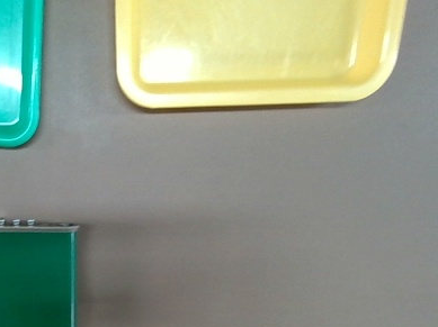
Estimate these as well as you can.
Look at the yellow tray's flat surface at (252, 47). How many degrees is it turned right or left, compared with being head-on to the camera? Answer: right by 20°
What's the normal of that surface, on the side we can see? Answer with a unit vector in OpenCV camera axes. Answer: [0.28, 0.04, -0.96]
